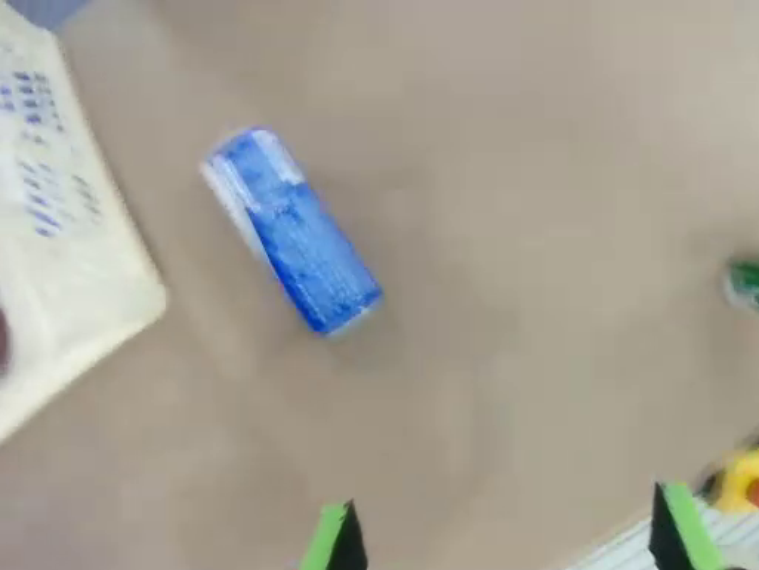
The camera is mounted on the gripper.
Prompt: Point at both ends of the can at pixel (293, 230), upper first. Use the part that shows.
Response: (232, 136) and (355, 322)

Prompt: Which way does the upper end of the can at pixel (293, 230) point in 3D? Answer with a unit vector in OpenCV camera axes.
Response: (-0.56, -0.83, -0.08)

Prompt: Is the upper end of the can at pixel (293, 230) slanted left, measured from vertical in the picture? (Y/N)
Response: Y

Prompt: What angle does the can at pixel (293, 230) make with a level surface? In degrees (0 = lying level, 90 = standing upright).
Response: 1°

